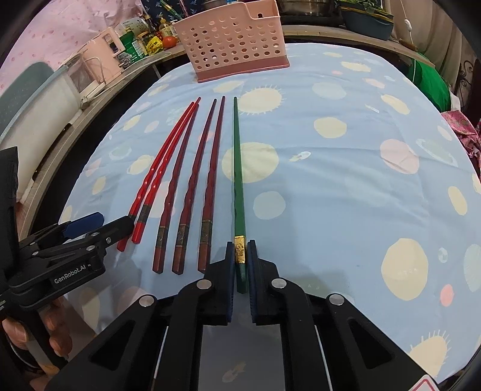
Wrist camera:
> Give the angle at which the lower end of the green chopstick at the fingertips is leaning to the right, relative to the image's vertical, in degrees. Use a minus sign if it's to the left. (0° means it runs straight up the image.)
2
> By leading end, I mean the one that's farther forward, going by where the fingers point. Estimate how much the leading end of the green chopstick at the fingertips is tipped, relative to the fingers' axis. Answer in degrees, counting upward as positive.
43
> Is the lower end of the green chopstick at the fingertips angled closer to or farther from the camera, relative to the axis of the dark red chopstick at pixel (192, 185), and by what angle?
closer to the camera by 2°
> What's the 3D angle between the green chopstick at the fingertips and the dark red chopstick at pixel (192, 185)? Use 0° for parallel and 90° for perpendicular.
5°
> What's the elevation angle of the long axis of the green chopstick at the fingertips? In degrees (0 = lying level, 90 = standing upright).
2°
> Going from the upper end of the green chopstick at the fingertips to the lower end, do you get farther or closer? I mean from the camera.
closer
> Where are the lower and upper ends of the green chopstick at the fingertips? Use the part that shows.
(242, 293) and (235, 97)
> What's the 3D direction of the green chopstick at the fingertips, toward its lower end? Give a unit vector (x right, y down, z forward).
(0.03, 0.82, -0.57)
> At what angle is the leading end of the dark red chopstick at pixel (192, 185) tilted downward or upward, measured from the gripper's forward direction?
upward by 45°
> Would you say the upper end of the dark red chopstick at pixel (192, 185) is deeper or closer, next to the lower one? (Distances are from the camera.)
deeper
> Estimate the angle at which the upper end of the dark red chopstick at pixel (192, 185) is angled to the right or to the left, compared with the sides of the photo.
to the right by 13°
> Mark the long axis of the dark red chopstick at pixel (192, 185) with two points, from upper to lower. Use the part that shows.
(215, 99) and (176, 274)
